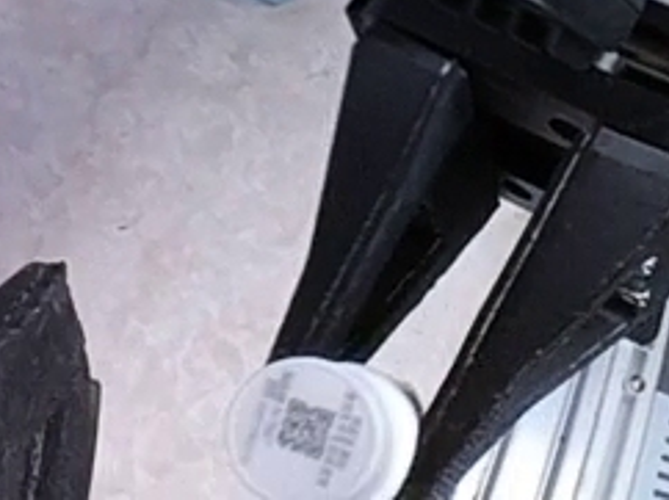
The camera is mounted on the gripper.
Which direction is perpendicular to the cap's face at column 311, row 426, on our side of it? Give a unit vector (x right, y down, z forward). (-0.21, -0.24, -0.95)
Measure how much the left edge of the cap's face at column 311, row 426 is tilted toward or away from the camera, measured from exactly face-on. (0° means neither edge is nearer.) 13° away from the camera
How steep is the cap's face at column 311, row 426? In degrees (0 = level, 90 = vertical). 27°
